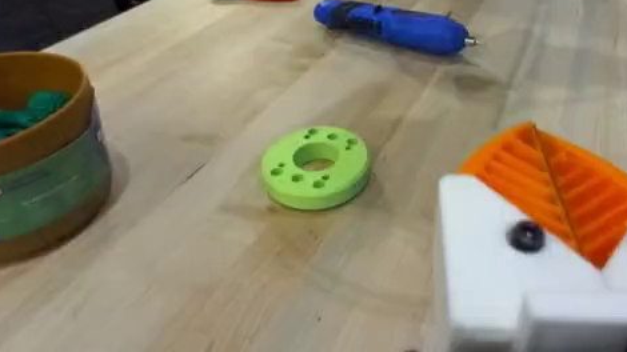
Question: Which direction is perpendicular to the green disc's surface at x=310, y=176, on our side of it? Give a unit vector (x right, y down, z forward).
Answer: [-0.11, -0.72, -0.68]

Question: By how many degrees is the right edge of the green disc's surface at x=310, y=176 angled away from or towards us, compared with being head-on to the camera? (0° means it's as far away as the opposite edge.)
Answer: 9 deg towards us

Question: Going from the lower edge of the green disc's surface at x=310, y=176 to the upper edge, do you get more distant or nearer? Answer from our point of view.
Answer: More distant

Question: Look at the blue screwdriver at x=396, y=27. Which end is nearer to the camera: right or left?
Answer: The right end

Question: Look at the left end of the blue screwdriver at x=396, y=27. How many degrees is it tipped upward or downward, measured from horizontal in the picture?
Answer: 13 deg upward

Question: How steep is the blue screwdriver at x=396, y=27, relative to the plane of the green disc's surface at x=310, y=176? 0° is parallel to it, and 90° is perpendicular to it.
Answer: 1 deg

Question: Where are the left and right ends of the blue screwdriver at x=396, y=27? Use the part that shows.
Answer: x=315, y=8 and x=475, y=45

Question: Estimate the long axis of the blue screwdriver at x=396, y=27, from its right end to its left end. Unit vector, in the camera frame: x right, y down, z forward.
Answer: [-0.80, -0.33, 0.51]

